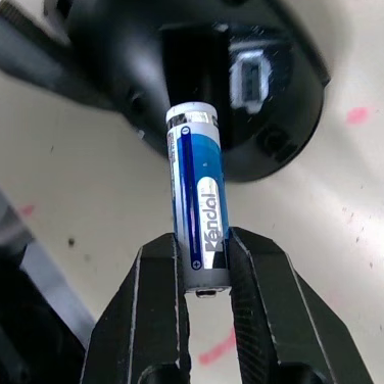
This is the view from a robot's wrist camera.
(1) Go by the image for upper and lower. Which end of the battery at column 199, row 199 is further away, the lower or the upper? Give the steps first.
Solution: Ends: lower column 209, row 295; upper column 189, row 102
Axis, upper to lower (right, down, forward): (0.09, 0.94, -0.34)
Result: The upper end.
